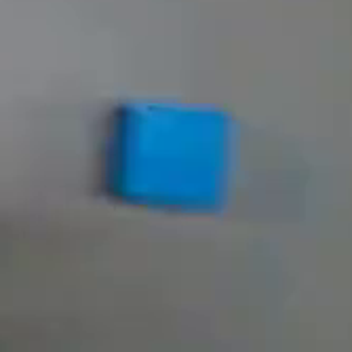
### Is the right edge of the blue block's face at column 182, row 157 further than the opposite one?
Yes.

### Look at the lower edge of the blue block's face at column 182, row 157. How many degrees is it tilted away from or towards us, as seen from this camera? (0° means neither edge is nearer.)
2 degrees towards.

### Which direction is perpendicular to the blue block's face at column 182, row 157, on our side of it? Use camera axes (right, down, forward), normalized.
(0.26, -0.01, -0.97)

